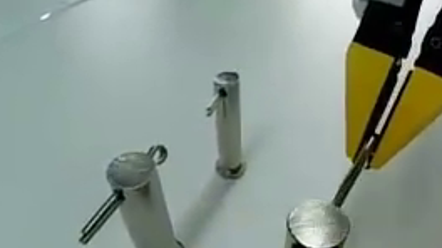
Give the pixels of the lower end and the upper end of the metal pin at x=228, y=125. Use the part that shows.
x=232, y=178 and x=225, y=72
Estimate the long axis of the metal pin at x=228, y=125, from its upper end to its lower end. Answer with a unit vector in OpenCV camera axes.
x=0.06, y=0.77, z=0.63
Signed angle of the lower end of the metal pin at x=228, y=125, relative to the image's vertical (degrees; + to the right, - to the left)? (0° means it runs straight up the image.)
4
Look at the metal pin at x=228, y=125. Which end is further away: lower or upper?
Lower
